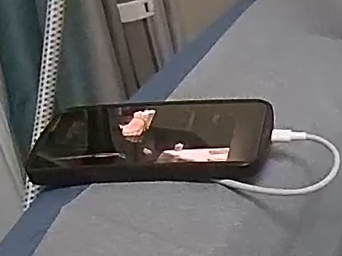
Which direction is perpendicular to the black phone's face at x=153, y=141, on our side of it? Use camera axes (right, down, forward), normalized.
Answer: [-0.15, -0.84, -0.52]
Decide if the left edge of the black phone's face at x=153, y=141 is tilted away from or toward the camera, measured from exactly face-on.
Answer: away from the camera
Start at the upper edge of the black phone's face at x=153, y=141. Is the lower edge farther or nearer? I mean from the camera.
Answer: nearer
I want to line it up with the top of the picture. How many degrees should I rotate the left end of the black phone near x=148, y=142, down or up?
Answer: turn it 2° up
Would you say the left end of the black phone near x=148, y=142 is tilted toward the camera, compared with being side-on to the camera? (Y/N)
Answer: N
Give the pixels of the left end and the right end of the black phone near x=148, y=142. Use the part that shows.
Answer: x=25, y=149 and x=272, y=139
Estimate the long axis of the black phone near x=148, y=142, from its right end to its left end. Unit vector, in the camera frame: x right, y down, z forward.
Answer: [-0.97, 0.01, 0.26]
